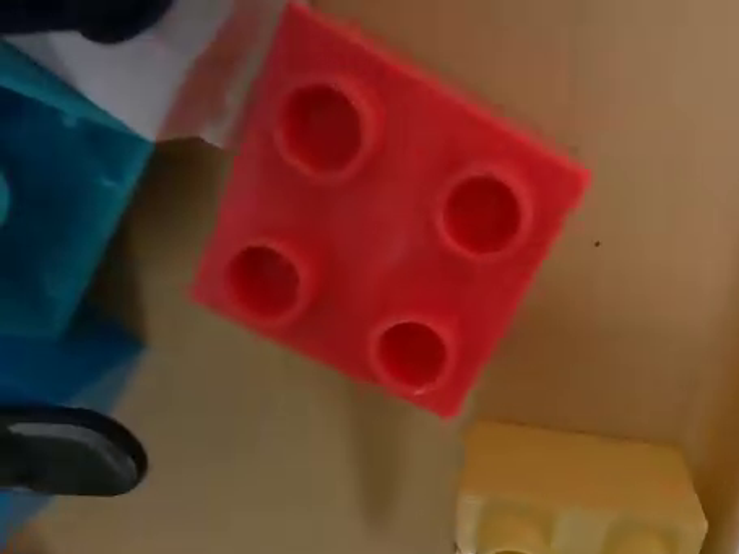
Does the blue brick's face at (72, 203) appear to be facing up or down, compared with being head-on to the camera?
Down.
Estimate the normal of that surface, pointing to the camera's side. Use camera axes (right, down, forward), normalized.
x=-0.03, y=0.44, z=-0.90
